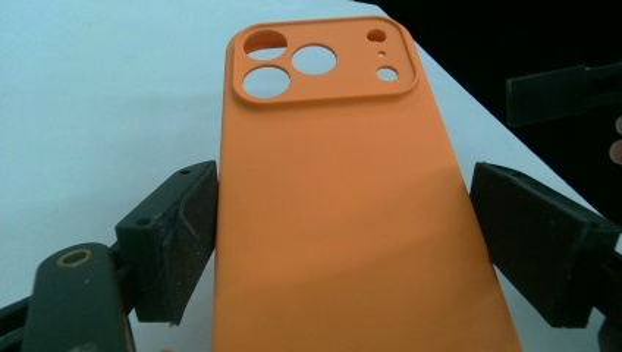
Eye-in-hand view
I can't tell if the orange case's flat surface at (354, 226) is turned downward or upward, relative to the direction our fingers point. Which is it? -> Upward.
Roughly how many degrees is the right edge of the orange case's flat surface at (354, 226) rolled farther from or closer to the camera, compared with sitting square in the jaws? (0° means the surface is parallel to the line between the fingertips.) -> 0 degrees.
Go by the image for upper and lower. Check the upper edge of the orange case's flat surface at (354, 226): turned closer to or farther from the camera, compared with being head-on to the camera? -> Farther from the camera.
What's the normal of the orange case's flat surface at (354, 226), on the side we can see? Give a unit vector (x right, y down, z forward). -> (0.00, -0.41, -0.91)
